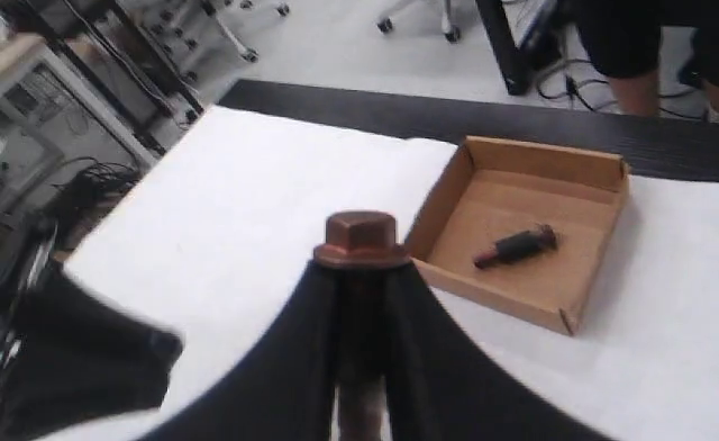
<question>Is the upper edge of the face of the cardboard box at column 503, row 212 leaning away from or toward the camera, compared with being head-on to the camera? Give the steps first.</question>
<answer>Normal (right, down, forward): [-0.41, -0.57, -0.71]
Result: Away.</answer>
